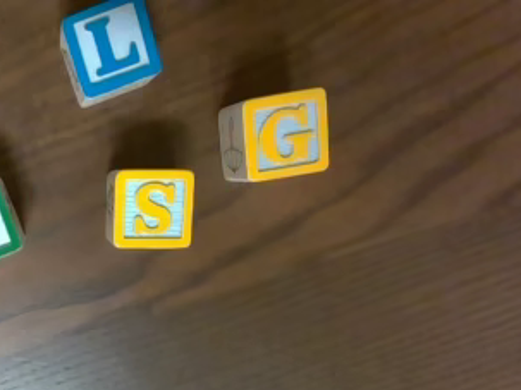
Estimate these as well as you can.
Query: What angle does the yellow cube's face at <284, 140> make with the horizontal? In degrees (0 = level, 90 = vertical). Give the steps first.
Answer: Normal (right, down, forward): [0.33, 0.05, -0.94]
Up: [0.35, 0.05, -0.94]
Result: 1 degree
